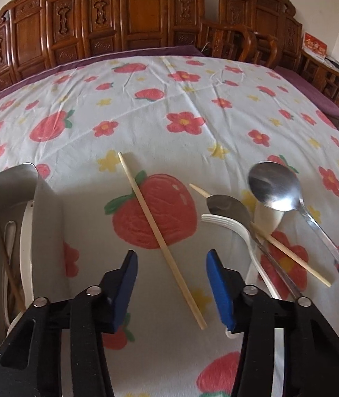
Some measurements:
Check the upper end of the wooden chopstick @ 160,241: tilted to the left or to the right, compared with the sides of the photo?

left

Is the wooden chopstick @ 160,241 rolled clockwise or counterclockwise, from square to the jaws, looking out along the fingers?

CCW

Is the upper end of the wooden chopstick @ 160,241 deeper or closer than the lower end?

deeper

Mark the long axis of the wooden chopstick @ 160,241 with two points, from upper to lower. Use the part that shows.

119,151 and 205,328

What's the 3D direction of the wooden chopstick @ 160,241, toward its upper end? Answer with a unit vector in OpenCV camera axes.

x=-0.43, y=-0.79, z=0.43

